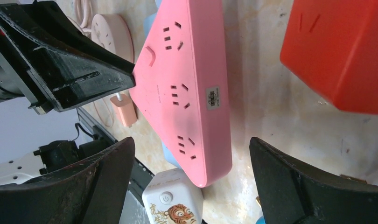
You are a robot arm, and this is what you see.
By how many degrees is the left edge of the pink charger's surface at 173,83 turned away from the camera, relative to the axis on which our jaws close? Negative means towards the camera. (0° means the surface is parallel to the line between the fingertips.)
49
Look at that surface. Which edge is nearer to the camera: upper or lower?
upper
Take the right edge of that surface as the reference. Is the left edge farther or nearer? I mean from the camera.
farther
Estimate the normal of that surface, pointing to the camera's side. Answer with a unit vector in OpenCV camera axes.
(-0.77, 0.25, -0.58)
